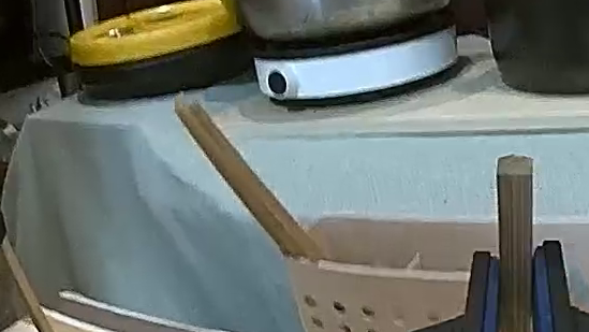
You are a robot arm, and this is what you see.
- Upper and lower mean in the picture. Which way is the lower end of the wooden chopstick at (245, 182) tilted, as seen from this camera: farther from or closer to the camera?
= Farther from the camera
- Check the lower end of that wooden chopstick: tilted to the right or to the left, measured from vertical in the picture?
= To the right
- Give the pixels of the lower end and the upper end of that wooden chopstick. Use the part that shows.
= (314, 264) and (179, 98)
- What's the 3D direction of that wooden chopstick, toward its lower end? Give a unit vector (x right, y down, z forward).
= x=0.57, y=0.73, z=0.38
